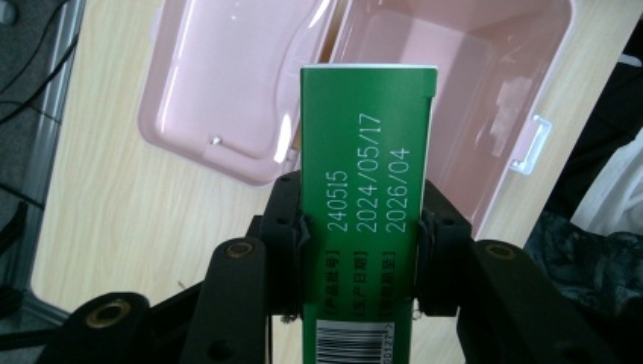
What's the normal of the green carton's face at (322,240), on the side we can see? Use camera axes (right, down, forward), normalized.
[-0.06, 0.21, -0.98]
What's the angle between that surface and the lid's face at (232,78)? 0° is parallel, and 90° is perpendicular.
12 deg
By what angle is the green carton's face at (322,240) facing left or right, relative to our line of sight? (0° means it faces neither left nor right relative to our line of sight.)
3 deg left
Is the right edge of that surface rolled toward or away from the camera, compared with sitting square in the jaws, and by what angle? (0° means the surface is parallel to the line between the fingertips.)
3 deg toward
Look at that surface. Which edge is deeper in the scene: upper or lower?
lower
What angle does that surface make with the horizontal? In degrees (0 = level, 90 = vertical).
5 deg
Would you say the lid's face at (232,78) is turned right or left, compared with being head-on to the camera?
left
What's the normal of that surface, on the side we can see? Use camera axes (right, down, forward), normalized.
[-0.21, 0.06, -0.98]
